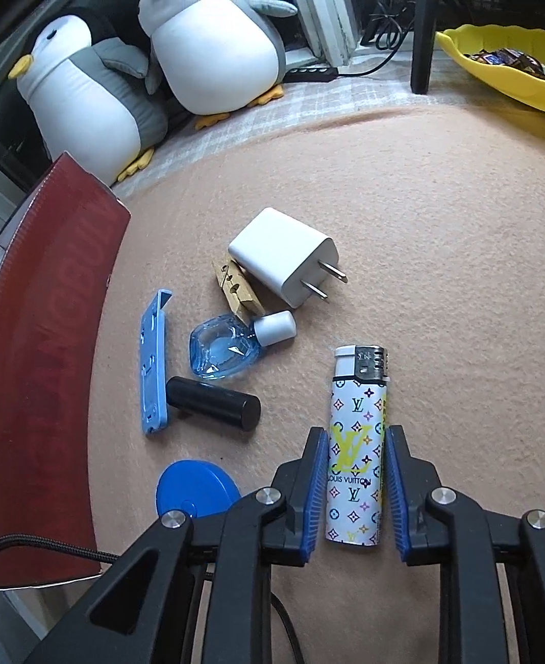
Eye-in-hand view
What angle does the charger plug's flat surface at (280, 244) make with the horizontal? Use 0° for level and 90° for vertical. 1 degree.
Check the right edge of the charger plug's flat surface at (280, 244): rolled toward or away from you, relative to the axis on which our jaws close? Toward.
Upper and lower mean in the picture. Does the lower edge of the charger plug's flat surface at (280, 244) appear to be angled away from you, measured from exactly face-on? No.
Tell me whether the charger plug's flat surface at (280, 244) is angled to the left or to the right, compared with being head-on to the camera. Left.
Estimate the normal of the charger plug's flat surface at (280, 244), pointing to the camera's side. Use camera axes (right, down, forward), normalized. [-0.40, -0.37, -0.84]
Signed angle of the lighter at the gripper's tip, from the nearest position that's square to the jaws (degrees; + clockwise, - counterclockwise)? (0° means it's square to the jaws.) 2
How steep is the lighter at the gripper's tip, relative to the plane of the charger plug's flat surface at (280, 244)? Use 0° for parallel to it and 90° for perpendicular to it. 2 degrees.
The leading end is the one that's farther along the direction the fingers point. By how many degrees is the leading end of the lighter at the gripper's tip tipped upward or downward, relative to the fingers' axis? 59 degrees up.
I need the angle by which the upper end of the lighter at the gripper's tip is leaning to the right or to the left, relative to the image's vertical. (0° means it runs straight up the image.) 2 degrees right.
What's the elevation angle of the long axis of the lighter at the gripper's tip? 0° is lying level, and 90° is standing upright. 2 degrees.
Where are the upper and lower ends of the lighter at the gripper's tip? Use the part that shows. (360, 345) and (352, 545)
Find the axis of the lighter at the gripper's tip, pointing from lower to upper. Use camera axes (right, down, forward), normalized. [0.12, -0.94, 0.32]
